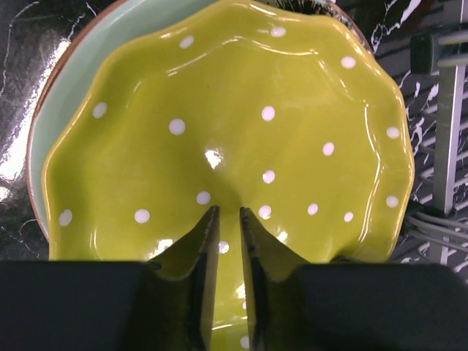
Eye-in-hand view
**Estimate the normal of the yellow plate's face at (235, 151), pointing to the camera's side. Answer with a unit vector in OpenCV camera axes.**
x=0.29, y=0.31, z=-0.91

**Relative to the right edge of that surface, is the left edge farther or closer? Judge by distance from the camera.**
closer

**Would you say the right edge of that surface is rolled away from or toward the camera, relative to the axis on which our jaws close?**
away from the camera

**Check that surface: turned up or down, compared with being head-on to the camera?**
down

